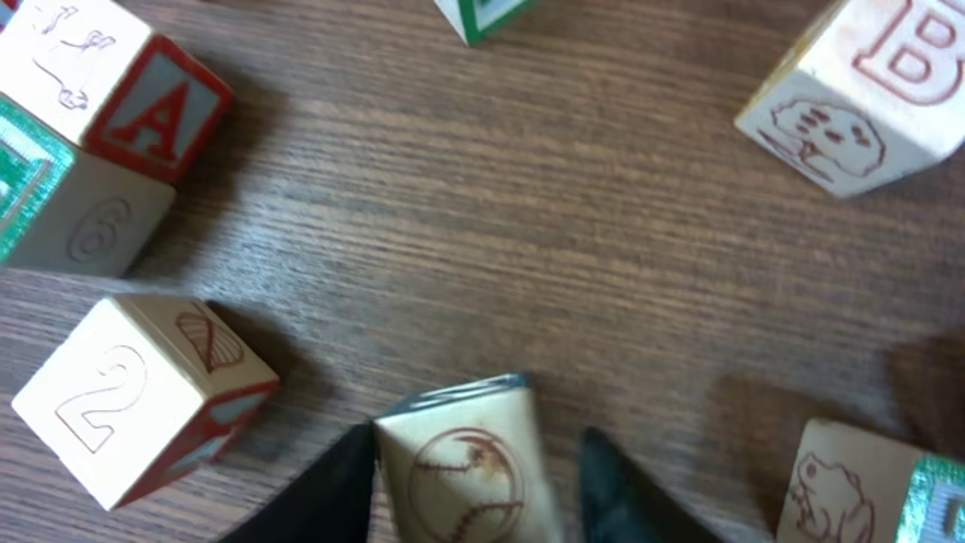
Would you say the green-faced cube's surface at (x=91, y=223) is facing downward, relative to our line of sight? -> yes
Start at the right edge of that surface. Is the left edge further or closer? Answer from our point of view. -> closer
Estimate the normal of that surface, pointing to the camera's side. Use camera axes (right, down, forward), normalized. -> x=0.82, y=0.55, z=-0.17
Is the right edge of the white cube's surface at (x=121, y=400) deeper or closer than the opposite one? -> closer
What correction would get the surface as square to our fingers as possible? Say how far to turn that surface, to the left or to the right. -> turn it right by 7°
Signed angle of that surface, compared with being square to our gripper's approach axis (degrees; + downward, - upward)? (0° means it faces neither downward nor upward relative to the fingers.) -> -30
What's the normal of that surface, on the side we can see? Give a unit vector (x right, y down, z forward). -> x=-0.11, y=-0.09, z=-0.99
